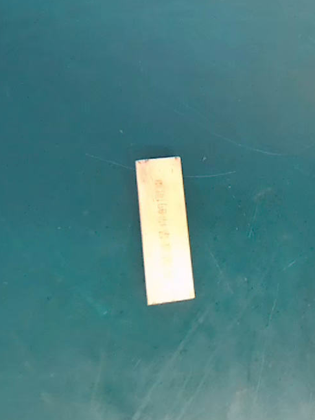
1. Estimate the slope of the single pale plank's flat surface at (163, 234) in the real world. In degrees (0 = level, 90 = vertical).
1°
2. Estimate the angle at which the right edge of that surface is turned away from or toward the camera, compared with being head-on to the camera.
toward by 3°
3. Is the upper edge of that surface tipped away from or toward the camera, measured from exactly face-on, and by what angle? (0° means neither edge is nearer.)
away by 7°
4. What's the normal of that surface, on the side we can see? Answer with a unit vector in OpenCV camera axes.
x=-0.06, y=-0.18, z=-0.98
